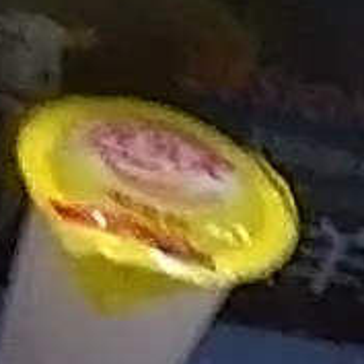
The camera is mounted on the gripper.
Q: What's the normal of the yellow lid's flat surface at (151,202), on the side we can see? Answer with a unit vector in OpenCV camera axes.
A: [0.36, -0.78, -0.52]
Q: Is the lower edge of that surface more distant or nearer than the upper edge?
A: Nearer
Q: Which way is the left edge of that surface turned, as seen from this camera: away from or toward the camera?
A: Toward the camera
